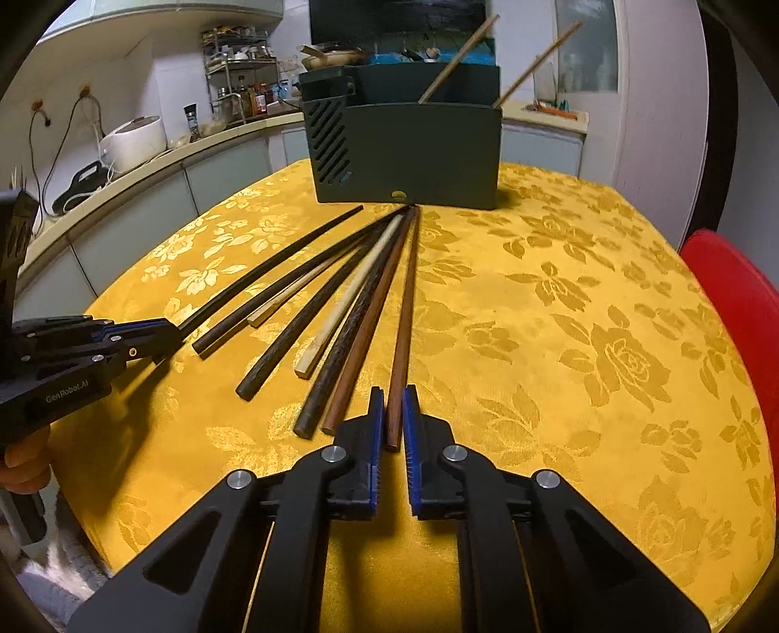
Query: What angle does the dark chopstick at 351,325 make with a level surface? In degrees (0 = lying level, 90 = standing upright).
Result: 1°
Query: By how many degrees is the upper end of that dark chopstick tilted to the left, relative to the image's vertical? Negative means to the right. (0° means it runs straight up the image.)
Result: -25
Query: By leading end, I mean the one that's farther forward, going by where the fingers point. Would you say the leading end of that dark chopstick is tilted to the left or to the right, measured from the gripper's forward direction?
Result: to the right
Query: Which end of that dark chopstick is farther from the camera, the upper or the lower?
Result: the upper end
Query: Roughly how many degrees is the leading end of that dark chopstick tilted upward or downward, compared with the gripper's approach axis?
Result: 28° upward
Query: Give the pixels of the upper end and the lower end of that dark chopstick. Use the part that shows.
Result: 406,214 and 300,437
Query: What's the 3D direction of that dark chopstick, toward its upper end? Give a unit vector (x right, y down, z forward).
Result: [0.23, -0.65, 0.72]
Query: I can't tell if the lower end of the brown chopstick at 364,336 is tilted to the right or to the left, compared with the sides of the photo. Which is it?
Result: to the left
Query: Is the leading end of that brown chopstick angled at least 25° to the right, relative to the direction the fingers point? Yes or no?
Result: no
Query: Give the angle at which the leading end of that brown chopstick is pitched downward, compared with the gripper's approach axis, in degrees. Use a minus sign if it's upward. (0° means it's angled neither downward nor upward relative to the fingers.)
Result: -28
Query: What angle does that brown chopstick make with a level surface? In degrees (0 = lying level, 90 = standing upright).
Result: 1°
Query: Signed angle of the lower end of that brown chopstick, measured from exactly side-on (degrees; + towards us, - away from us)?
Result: 48
